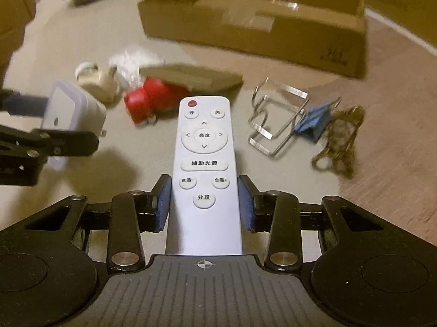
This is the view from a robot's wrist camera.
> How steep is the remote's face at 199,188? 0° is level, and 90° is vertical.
4 deg.
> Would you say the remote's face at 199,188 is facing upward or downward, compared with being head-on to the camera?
Up.
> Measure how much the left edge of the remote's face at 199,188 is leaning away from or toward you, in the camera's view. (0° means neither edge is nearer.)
Away by 5 deg.
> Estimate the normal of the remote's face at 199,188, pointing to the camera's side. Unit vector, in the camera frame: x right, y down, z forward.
(-0.02, -0.60, -0.80)
